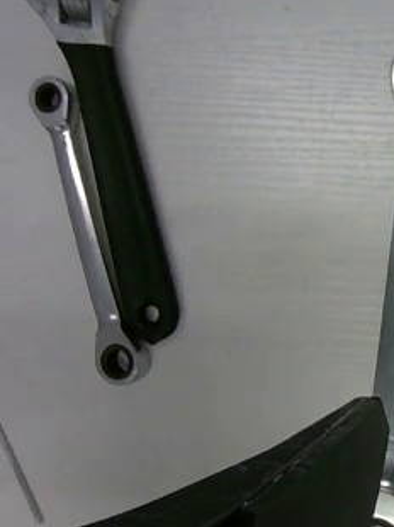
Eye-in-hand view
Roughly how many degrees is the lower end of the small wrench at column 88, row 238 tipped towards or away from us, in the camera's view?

towards by 12°

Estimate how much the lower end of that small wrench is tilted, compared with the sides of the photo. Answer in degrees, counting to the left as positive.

-14

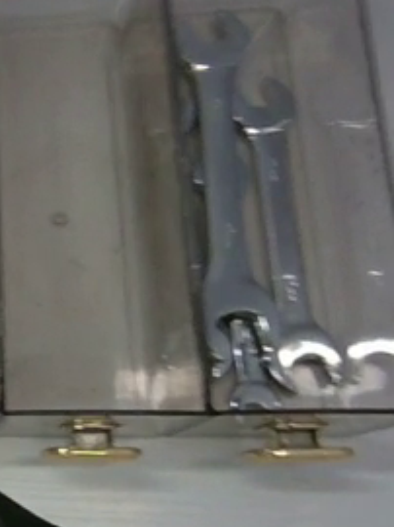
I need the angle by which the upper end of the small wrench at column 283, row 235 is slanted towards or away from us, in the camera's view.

away by 21°

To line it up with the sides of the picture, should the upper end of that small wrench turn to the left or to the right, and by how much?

turn it right by 9°

